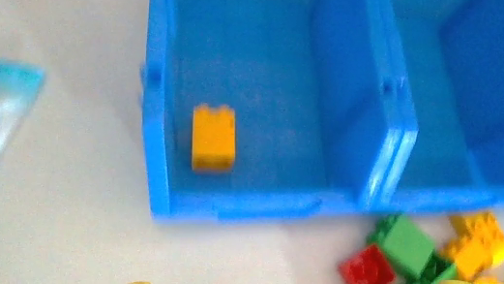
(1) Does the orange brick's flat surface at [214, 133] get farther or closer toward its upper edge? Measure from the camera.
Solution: Farther
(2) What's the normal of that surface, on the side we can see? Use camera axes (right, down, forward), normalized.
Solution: (0.15, -0.35, -0.93)
